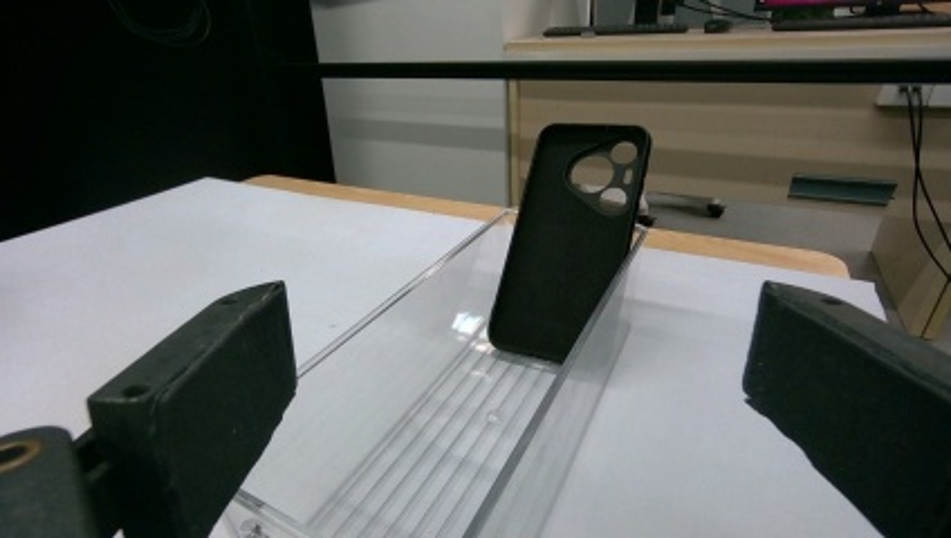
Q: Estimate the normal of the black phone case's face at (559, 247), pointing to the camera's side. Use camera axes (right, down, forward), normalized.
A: [-0.32, -0.31, -0.90]
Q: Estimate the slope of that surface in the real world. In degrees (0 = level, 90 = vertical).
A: 46°
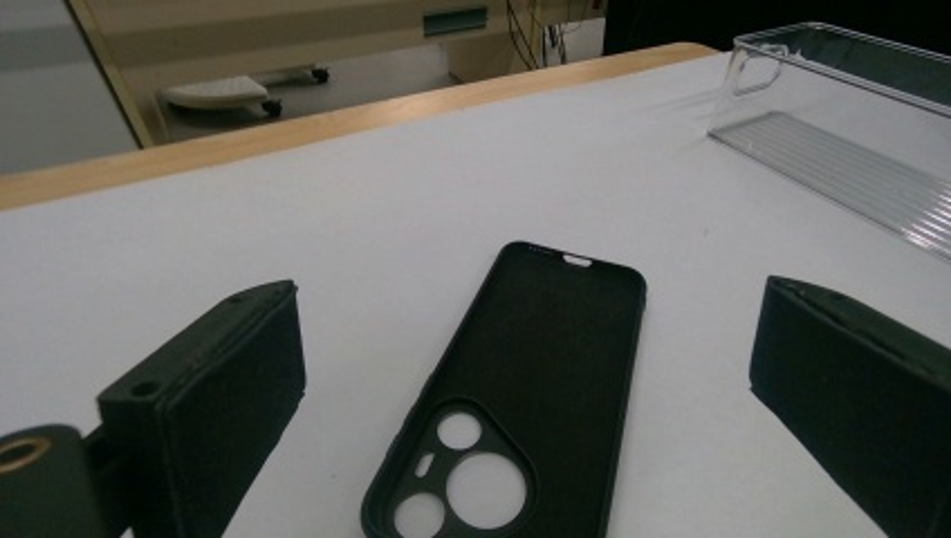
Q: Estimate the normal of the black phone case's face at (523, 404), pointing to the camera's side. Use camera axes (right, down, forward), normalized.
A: [-0.01, -0.74, -0.68]
